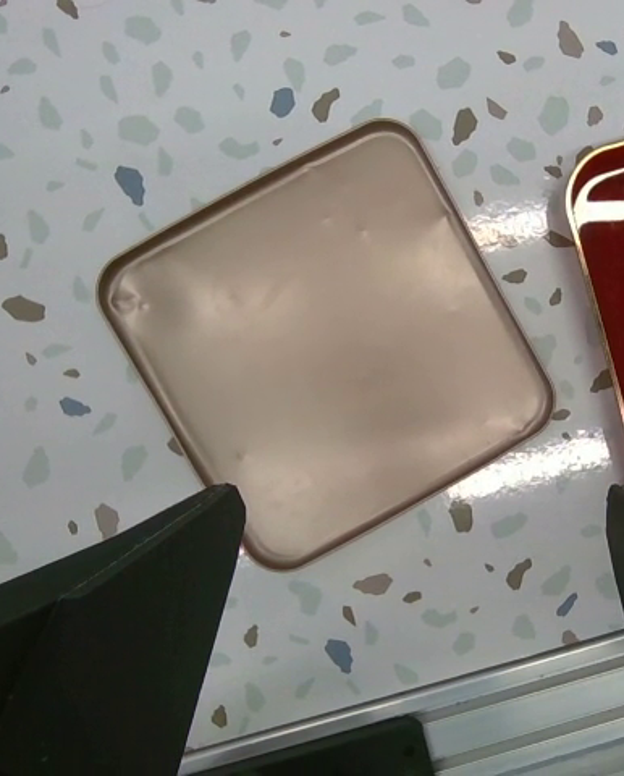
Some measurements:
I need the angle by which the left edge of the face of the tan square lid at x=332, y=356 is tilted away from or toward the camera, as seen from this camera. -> away from the camera by 6 degrees
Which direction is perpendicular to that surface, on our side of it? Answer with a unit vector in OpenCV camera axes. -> x=-0.14, y=0.05, z=-0.99
